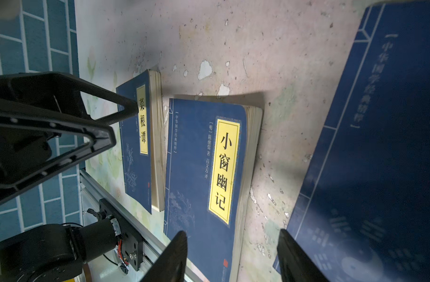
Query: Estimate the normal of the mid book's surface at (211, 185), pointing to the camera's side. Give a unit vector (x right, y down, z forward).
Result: (-0.72, 0.05, -0.69)
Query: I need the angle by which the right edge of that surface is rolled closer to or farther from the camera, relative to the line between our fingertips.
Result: 41 degrees closer to the camera
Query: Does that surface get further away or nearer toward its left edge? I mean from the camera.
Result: Further away
